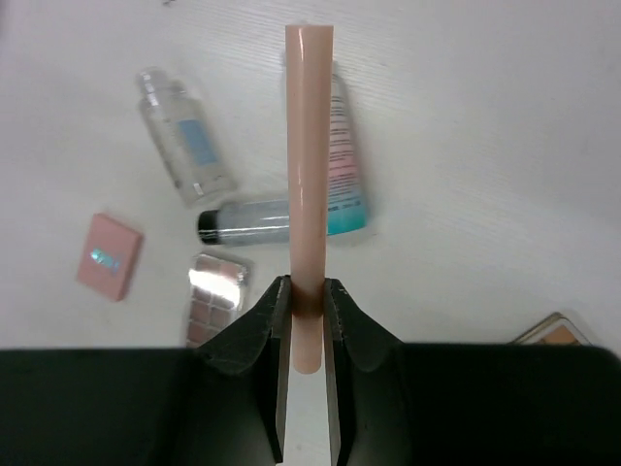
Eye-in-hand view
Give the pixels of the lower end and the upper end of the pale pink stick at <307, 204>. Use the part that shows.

<305, 373> and <308, 25>

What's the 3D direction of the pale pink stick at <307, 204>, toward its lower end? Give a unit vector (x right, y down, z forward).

(-0.01, 0.87, 0.49)

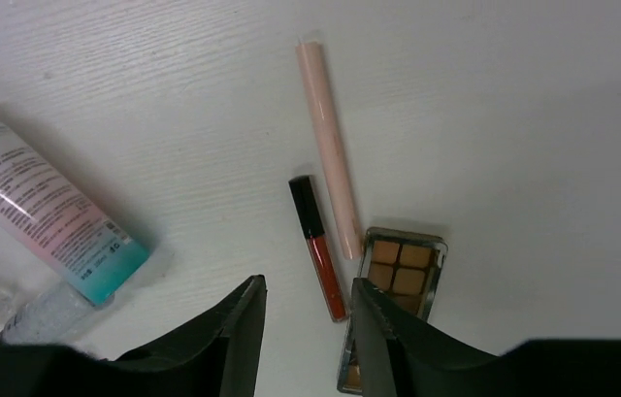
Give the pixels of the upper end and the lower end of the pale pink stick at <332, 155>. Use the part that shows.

<306, 42> and <355, 258>

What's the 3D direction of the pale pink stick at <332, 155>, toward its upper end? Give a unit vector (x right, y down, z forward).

(-0.24, -0.94, -0.23)

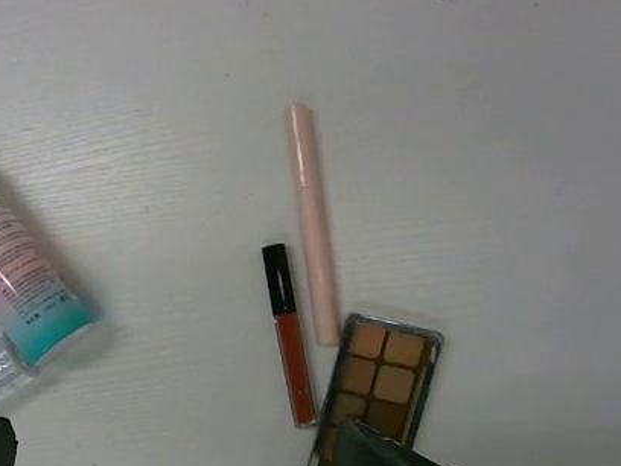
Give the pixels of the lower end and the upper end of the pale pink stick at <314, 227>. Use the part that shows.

<329, 345> and <297, 102>

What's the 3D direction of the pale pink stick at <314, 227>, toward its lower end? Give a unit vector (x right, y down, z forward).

(0.15, 0.99, -0.07)

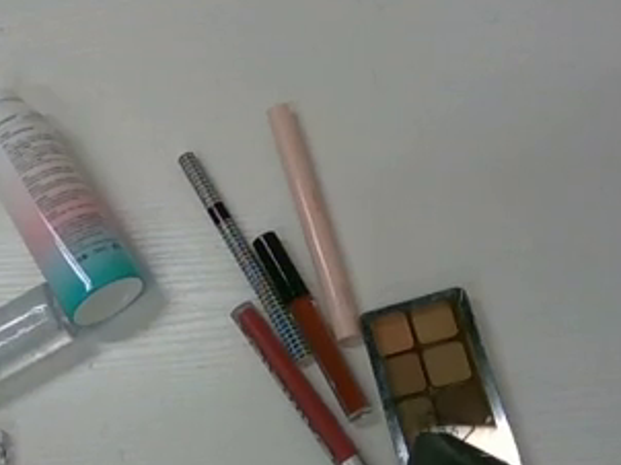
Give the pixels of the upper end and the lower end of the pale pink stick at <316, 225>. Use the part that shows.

<278, 105> and <353, 343>

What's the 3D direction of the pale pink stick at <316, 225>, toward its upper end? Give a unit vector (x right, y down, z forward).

(-0.29, -0.90, 0.34)

